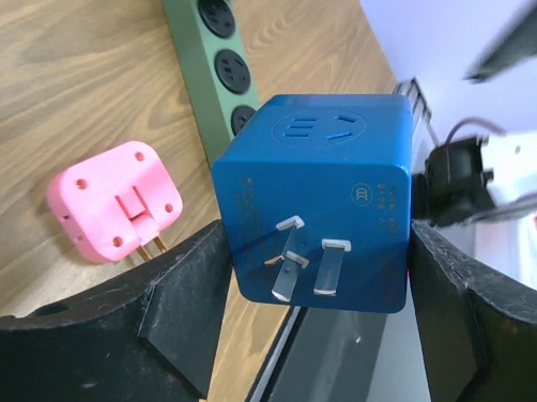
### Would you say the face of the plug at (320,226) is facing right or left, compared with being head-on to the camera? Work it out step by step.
Normal (right, down, forward): (-0.28, 0.50, -0.82)
Result: Left.

